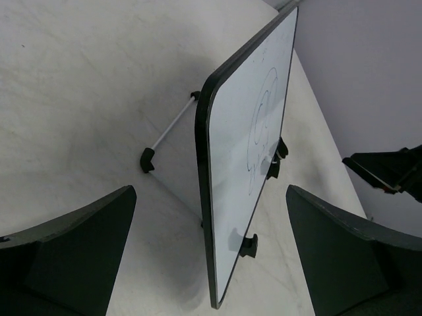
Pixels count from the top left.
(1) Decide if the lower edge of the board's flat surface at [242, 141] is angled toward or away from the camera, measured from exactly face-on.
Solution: Away.
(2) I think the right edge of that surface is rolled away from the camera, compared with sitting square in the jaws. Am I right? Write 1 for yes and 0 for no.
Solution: 1
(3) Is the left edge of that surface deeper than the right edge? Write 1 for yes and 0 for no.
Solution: 0
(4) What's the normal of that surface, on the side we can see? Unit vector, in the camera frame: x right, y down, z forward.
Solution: (0.93, 0.20, -0.32)
